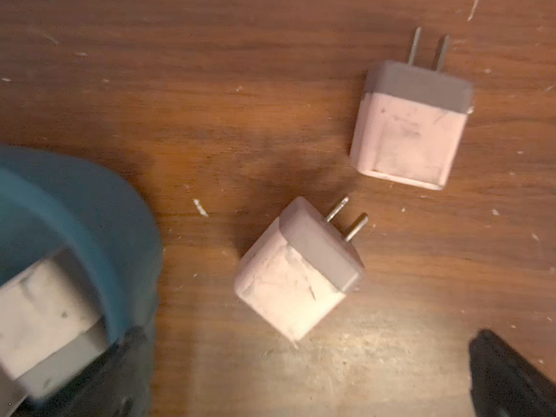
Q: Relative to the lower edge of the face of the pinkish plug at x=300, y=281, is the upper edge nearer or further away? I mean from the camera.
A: nearer
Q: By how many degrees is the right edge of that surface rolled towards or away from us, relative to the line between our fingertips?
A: 5 degrees away
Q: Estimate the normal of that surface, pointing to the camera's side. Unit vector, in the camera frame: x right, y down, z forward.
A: [0.01, 0.31, -0.95]
